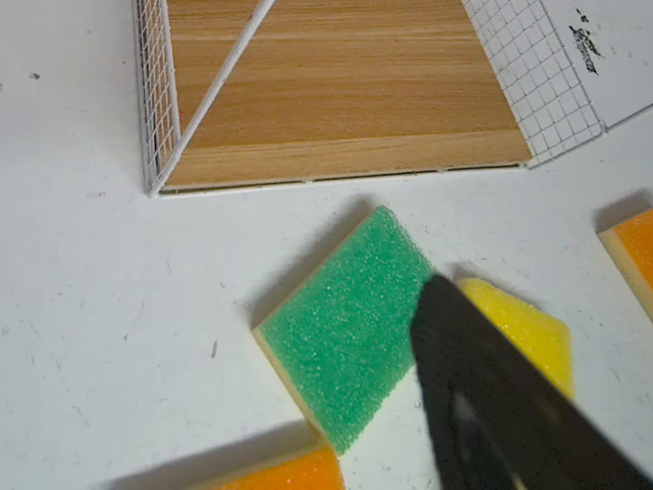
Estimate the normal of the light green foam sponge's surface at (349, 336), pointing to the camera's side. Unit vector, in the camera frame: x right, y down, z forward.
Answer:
[0.43, -0.19, -0.88]
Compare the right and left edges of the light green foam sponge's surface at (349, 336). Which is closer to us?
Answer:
The left edge.
